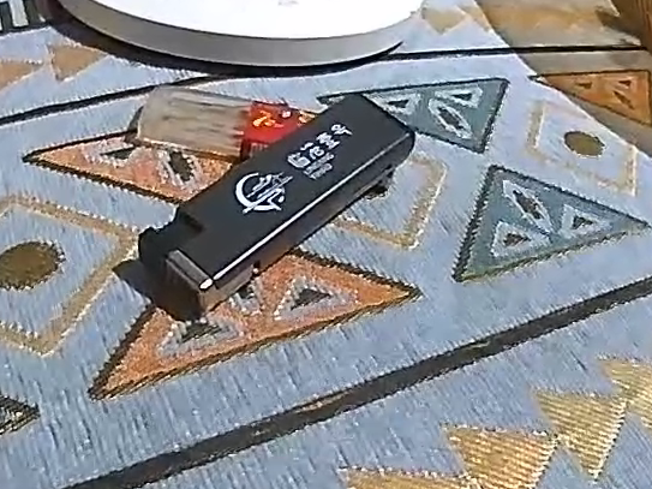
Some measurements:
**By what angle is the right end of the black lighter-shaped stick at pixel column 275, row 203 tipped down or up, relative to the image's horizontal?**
Up by 36 deg.

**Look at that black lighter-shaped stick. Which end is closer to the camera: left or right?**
The left end.

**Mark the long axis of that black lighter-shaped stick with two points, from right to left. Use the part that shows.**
column 402, row 112 and column 150, row 298

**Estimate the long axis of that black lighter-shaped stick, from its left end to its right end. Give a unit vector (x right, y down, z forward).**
[0.64, -0.53, 0.56]

